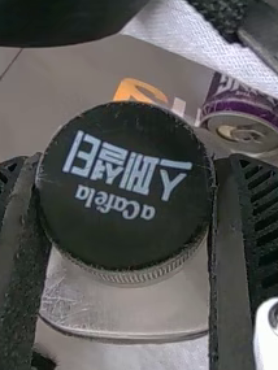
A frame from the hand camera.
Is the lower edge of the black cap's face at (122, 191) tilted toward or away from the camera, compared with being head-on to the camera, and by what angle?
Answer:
Toward the camera by 10°
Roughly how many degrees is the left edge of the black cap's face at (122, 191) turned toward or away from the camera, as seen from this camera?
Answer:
Away from the camera by 8°
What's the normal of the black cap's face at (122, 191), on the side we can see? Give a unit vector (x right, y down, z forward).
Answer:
(-0.10, -0.18, -0.98)
